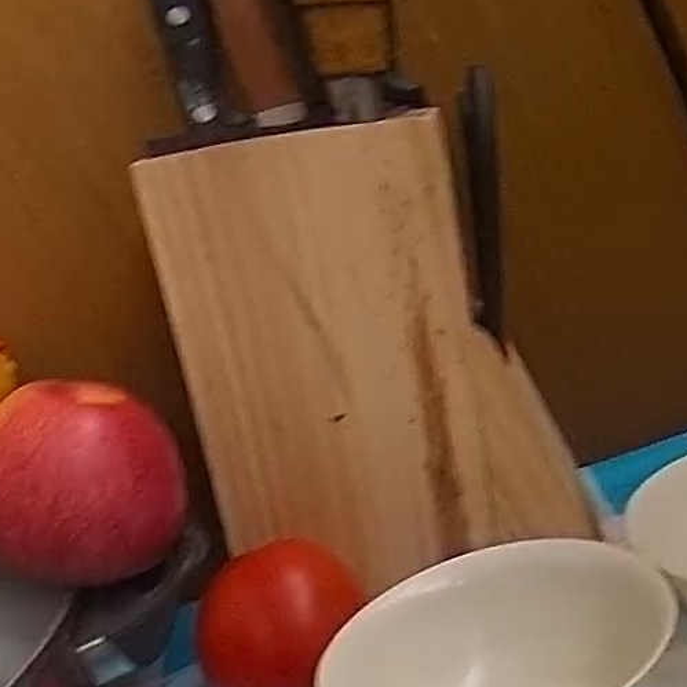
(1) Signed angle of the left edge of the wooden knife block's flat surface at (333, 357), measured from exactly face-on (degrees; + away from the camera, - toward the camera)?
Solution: 8
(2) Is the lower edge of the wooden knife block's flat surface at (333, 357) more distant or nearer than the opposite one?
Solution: more distant
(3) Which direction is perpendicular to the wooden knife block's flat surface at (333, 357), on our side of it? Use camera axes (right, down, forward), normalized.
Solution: (-0.12, 0.28, -0.95)
